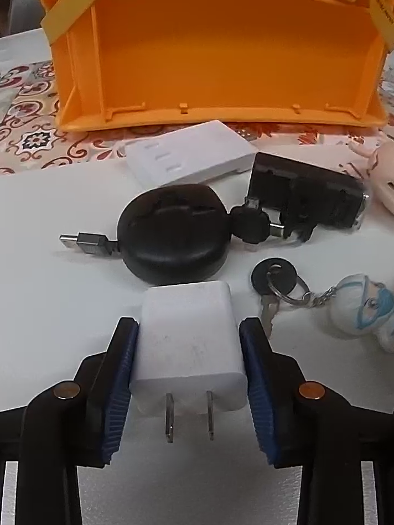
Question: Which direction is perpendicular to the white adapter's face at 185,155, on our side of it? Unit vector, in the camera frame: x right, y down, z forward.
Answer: (0.05, -0.60, -0.80)

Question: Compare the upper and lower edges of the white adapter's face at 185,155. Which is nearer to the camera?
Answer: the lower edge

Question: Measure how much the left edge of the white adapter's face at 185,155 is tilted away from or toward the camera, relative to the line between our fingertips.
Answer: toward the camera by 1 degree

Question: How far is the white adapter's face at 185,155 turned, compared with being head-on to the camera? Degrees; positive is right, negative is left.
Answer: 3

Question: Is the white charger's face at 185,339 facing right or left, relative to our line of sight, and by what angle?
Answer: left by 10 degrees

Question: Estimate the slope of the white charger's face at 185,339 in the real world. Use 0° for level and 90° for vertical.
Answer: 17 degrees

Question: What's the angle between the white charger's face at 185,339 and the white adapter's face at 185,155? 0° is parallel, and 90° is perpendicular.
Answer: 19 degrees

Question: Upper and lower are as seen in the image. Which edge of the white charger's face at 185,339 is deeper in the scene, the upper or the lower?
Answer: the upper edge

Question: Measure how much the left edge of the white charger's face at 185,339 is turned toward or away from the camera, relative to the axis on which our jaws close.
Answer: away from the camera by 8 degrees

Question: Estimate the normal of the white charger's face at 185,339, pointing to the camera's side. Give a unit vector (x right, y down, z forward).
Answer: (-0.11, -0.80, -0.59)

